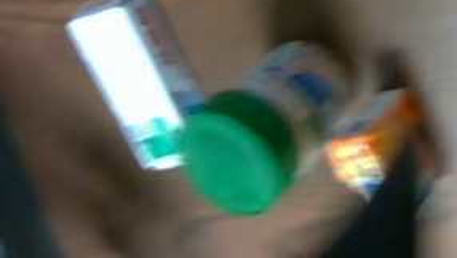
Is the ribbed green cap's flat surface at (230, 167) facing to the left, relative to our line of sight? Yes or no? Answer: Yes
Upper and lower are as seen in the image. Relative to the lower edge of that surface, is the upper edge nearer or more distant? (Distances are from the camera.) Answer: Nearer
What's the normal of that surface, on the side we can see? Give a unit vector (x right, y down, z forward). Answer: [-0.59, 0.53, -0.62]
